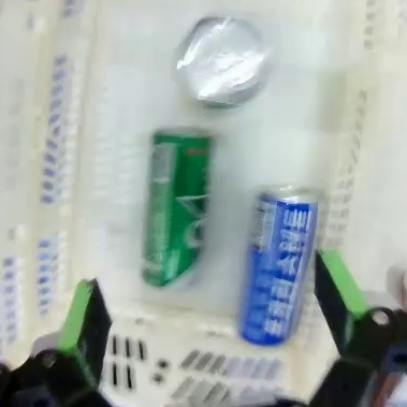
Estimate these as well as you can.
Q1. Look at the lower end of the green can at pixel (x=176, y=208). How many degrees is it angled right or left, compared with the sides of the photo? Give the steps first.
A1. Ends: lower (x=167, y=287); upper (x=186, y=129)
Result: Left by 7 degrees.

